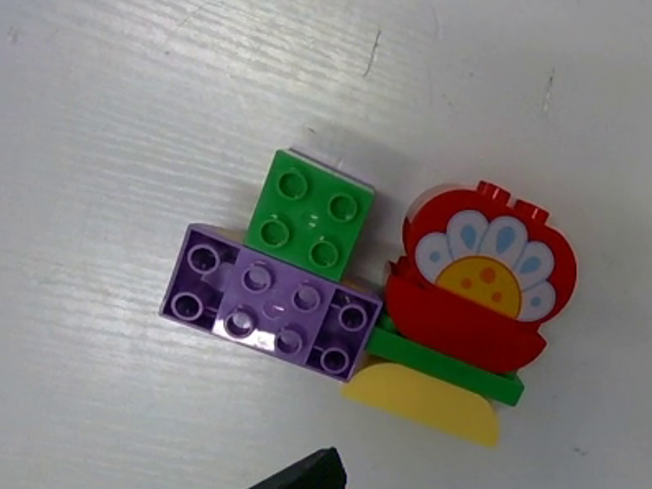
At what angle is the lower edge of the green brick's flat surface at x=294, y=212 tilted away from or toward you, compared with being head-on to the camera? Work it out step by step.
Normal (right, down, forward): x=-0.01, y=0.15, z=-0.99
Result: 6 deg away
